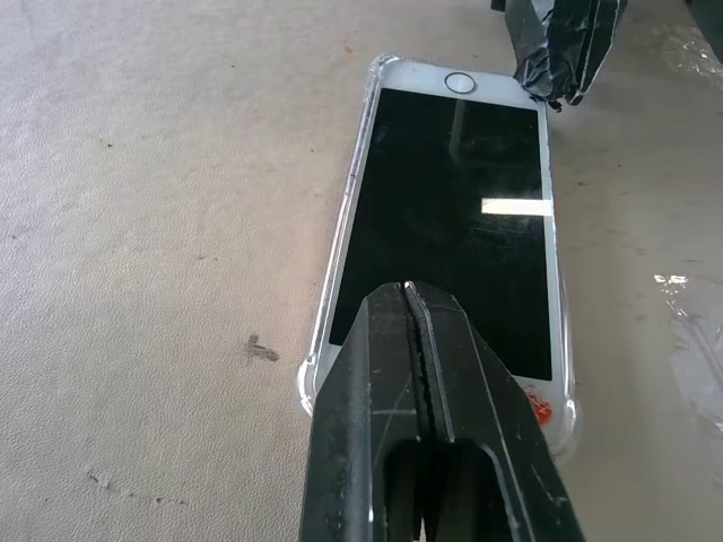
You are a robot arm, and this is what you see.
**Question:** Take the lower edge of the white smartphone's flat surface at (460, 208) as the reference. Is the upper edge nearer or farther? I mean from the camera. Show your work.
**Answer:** Normal (right, down, forward): (0.07, -0.48, -0.87)
Result: Farther.

